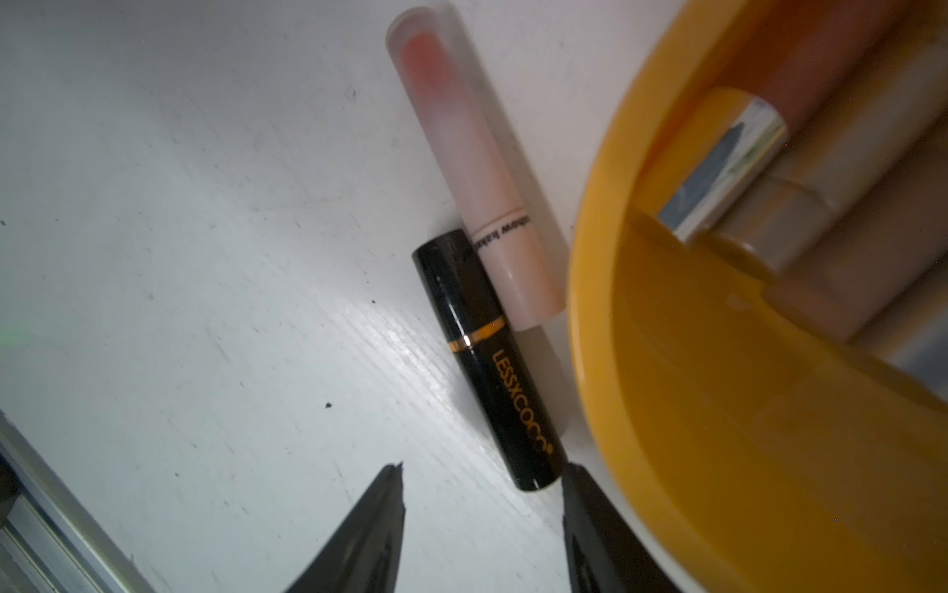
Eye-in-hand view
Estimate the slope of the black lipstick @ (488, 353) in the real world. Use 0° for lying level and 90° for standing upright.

1 degree.

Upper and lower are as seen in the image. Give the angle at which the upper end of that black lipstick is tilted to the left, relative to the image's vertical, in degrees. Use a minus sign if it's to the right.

25

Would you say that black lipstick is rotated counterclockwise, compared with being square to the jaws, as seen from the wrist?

Yep.

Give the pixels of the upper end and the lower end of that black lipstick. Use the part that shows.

(435, 238) and (549, 484)

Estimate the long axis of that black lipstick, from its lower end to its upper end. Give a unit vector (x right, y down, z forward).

[-0.45, -0.89, -0.06]

